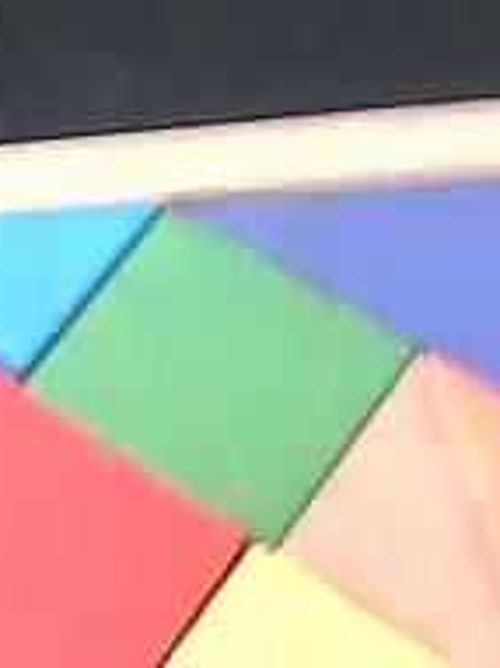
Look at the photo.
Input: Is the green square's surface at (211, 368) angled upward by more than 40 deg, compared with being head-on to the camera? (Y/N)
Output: N
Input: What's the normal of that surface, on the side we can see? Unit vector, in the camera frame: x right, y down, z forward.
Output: [0.31, -0.50, -0.81]
